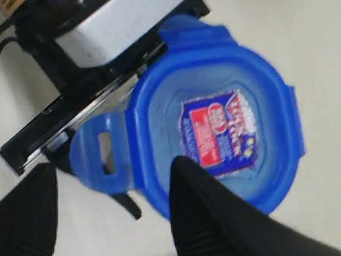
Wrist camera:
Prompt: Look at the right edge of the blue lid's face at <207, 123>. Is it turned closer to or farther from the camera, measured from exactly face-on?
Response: farther from the camera

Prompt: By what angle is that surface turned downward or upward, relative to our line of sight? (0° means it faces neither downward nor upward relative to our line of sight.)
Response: 4° upward

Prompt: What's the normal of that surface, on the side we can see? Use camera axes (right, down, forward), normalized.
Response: (0.37, -0.04, -0.93)

